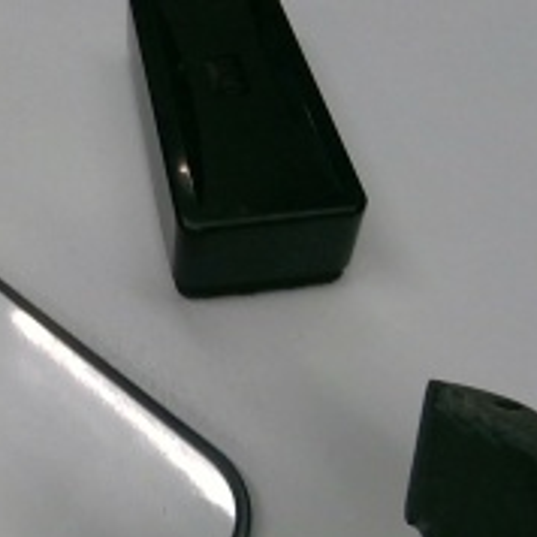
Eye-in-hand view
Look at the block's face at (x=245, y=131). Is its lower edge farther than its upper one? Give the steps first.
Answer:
Normal (right, down, forward): [0.13, -0.63, -0.77]
Result: No.
